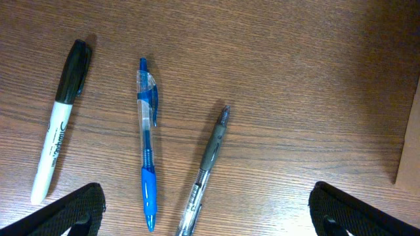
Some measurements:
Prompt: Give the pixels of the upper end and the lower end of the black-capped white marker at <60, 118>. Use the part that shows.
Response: <83, 41> and <34, 204>

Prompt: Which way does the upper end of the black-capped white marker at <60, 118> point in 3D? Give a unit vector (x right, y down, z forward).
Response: (0.32, -0.95, -0.05)

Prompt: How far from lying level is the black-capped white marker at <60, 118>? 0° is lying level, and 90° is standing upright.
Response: 1°

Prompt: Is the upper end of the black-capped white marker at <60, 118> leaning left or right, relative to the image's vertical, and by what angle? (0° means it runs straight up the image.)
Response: 17° right

